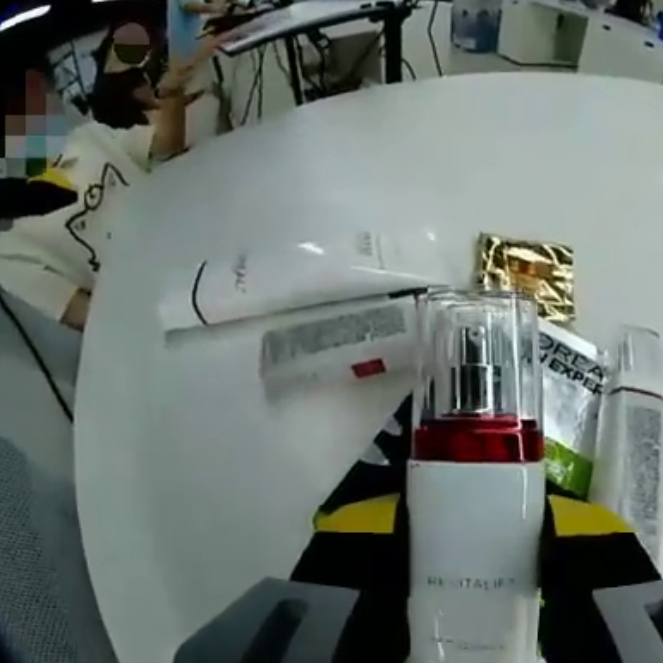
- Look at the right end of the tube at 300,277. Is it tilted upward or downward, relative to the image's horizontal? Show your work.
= Ends: right 445,256; left 159,308
Result: Upward
